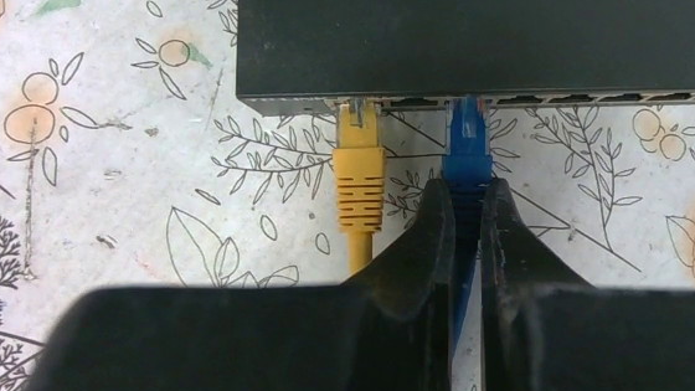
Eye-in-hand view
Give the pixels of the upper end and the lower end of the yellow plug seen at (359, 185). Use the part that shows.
(359, 101) and (360, 273)
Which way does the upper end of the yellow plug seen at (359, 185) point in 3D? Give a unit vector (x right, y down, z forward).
x=-0.02, y=-1.00, z=-0.09
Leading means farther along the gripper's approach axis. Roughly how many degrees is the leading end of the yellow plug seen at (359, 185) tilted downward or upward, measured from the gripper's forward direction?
Up by 38 deg.
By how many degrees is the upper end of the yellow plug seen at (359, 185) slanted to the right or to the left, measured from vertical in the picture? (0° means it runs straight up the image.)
0 deg.
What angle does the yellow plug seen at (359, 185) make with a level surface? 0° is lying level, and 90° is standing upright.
7 deg.
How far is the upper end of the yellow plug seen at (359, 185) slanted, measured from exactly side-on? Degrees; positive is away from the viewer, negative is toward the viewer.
-4
